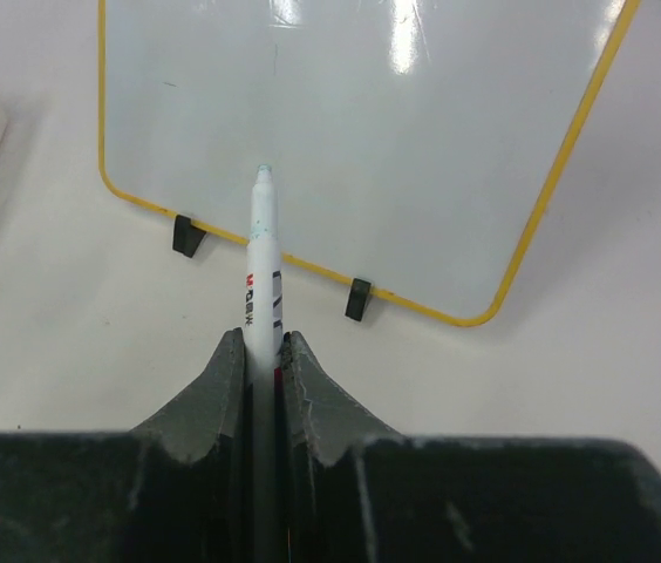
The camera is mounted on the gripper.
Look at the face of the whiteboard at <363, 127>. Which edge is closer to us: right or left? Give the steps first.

Normal (right, down, forward): [-0.36, 0.39, -0.85]
Result: Right.

